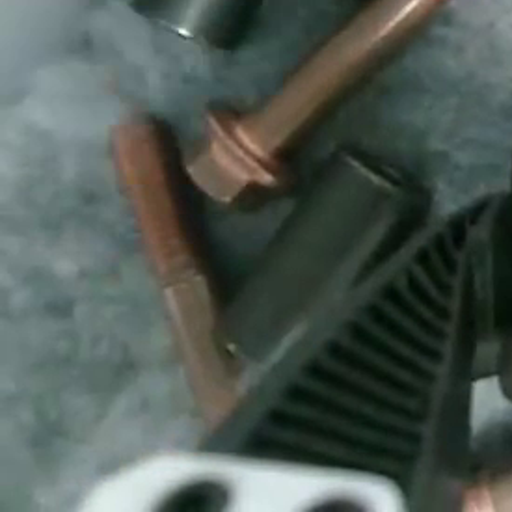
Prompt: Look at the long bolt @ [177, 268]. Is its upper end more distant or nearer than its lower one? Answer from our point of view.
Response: more distant

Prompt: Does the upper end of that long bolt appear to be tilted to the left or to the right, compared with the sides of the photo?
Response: left

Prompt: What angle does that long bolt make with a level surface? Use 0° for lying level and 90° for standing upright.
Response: 3 degrees

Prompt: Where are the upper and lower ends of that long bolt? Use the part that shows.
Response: [132, 120] and [223, 420]

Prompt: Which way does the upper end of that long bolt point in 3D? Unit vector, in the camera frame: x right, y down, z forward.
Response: (-0.32, -0.94, 0.13)

